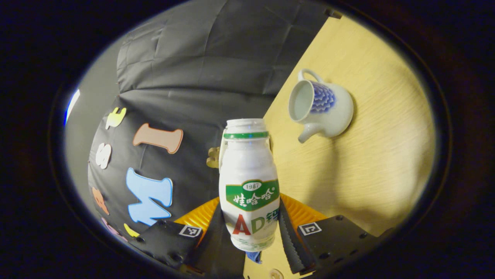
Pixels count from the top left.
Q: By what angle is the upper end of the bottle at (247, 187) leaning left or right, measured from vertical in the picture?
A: 6° left.
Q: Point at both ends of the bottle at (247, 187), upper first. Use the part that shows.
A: (241, 118) and (256, 251)
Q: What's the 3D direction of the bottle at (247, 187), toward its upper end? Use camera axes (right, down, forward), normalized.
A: [-0.08, -0.99, 0.09]
